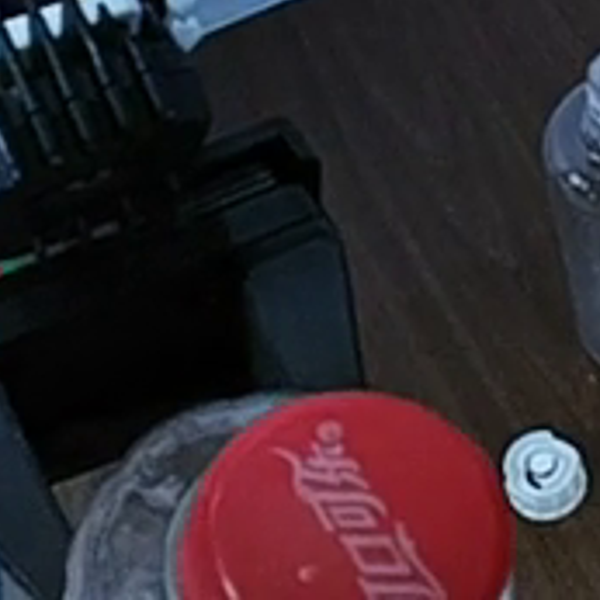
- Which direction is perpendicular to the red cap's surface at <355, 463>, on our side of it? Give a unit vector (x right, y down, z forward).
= [0.10, -0.39, -0.92]
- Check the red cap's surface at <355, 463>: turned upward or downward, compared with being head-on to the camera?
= up
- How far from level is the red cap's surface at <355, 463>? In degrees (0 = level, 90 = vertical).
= 24 deg
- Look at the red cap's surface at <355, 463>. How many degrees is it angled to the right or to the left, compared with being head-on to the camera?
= right by 8 deg
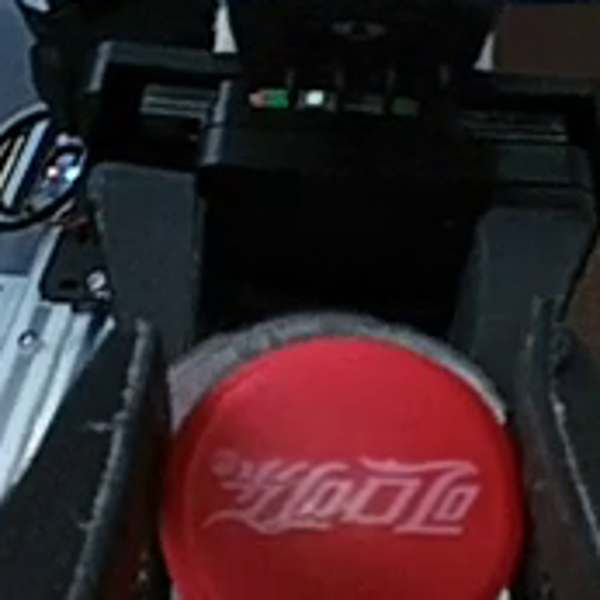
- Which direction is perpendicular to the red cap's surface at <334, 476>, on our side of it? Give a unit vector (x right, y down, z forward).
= [-0.02, -0.19, -0.98]
